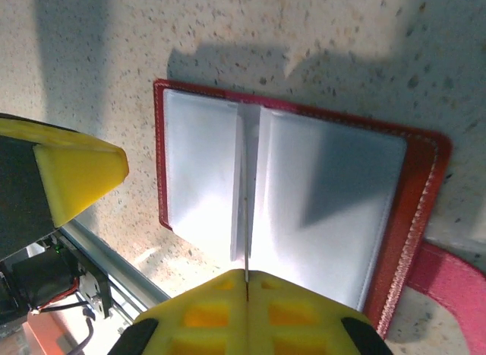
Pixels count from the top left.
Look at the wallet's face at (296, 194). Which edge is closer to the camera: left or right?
right
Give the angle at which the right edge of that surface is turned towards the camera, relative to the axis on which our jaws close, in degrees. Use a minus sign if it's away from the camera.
39
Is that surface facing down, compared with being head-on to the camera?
yes
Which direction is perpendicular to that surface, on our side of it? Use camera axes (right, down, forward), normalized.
[-0.63, 0.27, -0.72]
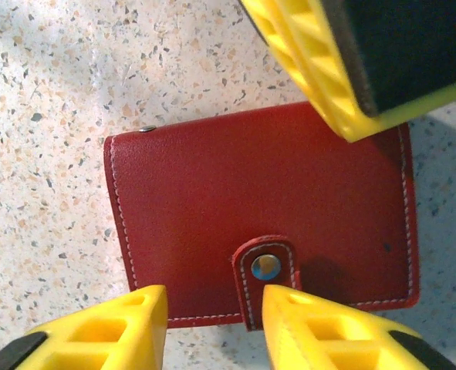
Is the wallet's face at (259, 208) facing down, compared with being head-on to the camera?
yes
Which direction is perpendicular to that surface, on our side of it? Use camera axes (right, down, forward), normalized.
[-0.03, 0.13, -0.99]
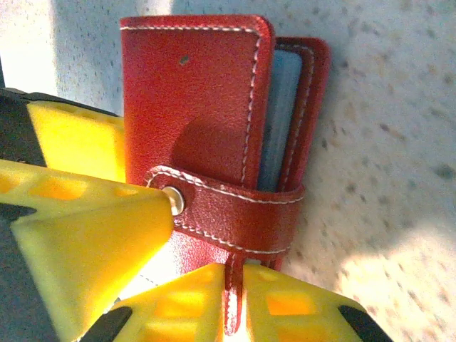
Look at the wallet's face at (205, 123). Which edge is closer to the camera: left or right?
right
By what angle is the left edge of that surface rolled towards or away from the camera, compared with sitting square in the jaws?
away by 33 degrees
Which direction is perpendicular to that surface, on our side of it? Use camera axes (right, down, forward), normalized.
[-0.56, 0.18, -0.81]
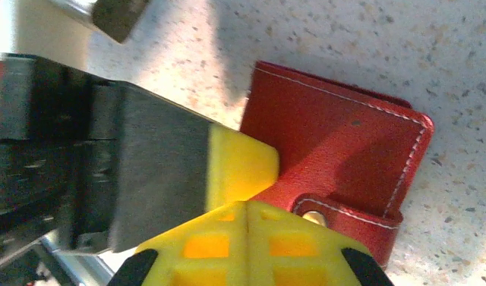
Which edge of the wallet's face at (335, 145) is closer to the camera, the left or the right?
right
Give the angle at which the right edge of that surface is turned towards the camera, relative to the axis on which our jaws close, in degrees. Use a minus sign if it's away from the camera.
33
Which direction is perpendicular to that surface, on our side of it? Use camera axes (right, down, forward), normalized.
[-0.56, 0.07, -0.82]
